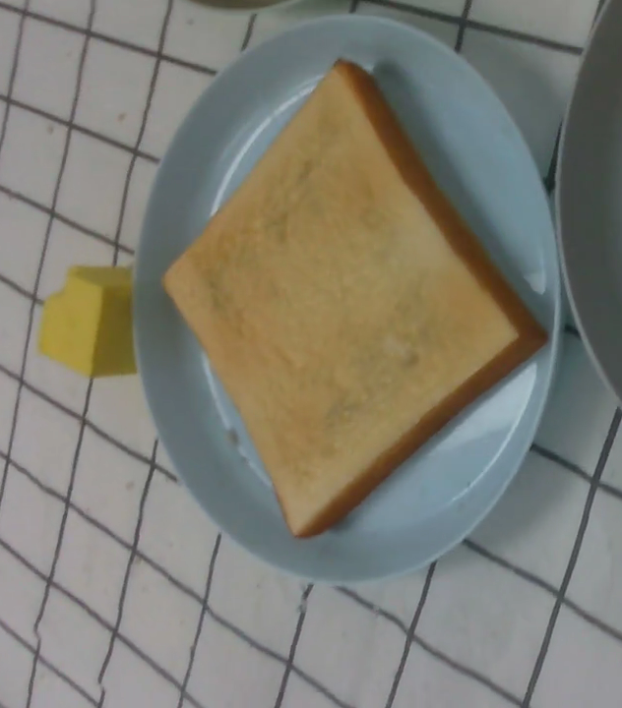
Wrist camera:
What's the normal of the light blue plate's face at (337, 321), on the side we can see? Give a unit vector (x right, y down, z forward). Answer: [-0.69, 0.01, -0.73]
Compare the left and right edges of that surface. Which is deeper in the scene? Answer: the left edge
